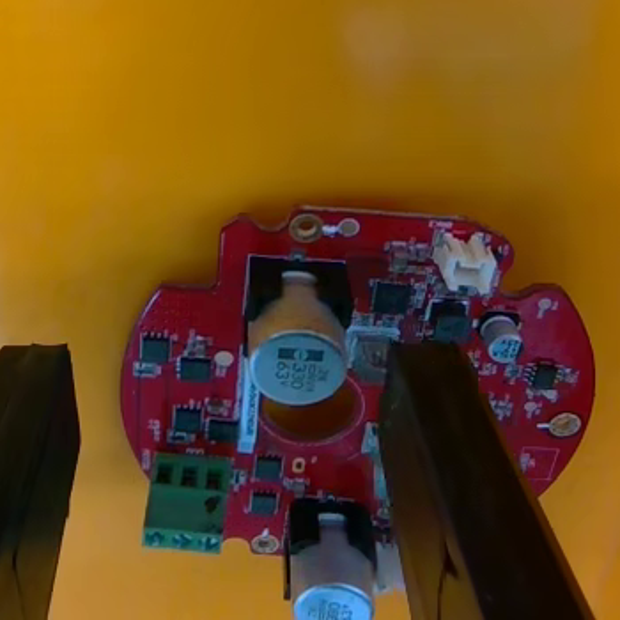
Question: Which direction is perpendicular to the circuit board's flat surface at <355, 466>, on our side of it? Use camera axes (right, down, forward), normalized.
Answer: [0.07, 0.66, -0.75]

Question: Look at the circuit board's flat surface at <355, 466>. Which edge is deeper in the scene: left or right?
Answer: the right edge

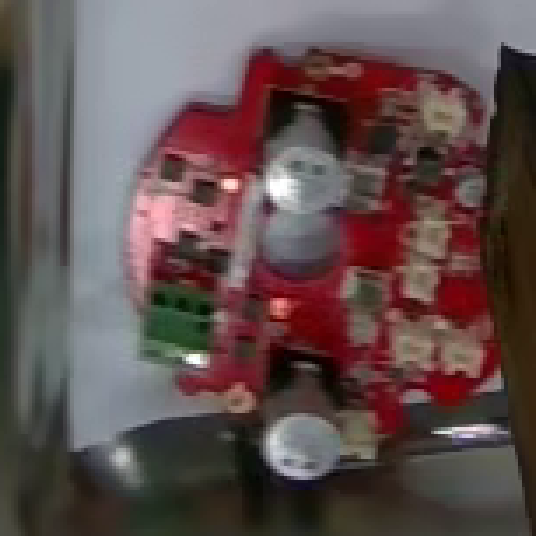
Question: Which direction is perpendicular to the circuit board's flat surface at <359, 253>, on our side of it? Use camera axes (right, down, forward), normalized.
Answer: [0.03, 0.63, -0.78]

